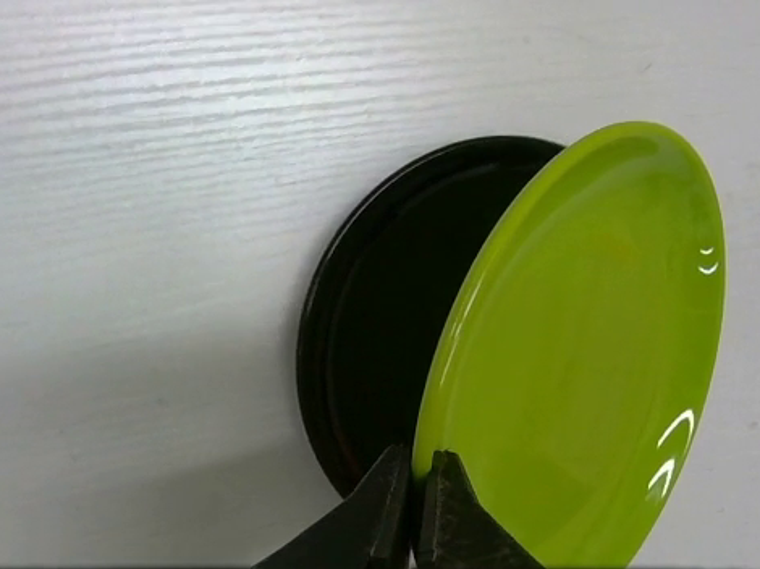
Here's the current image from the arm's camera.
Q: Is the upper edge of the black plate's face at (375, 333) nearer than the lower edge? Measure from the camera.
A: yes
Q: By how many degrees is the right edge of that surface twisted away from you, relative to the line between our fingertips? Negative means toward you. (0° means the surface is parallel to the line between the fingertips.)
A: 30
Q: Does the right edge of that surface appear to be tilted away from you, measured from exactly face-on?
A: yes
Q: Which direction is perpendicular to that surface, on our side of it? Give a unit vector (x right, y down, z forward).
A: (0.40, 0.10, -0.91)
